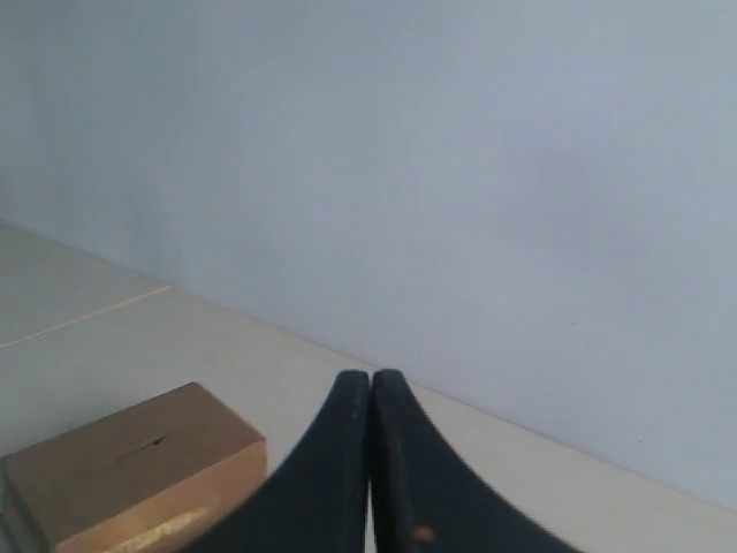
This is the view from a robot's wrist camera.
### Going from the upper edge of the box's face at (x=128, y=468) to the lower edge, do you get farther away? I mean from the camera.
Nope.

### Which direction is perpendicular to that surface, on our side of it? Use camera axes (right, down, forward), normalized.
[0.05, -0.92, -0.38]

